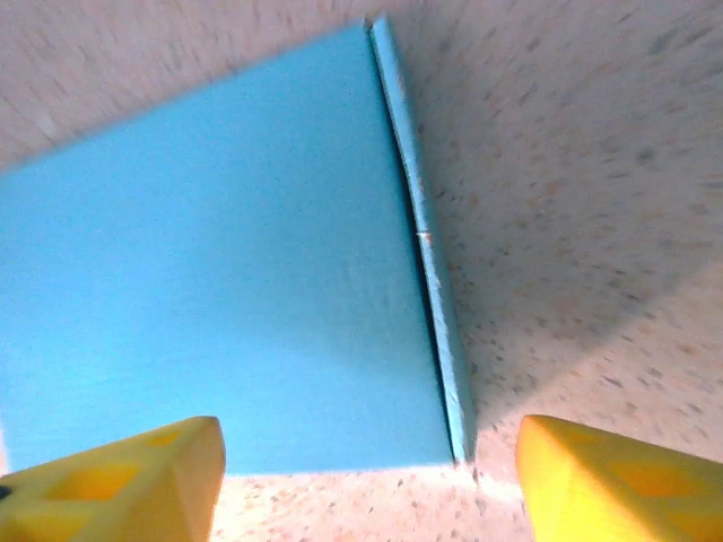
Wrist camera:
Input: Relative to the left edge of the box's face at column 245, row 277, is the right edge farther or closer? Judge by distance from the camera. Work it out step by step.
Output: Normal (right, down, forward): [-0.34, 0.05, -0.94]
Result: closer
